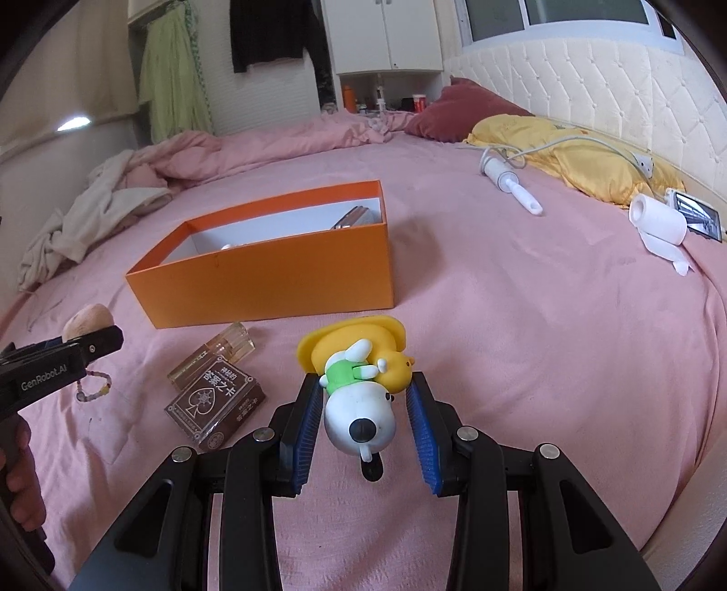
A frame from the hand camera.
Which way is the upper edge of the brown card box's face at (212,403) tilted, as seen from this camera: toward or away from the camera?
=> away
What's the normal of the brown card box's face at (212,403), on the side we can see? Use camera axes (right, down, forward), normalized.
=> (0.01, -0.77, -0.64)
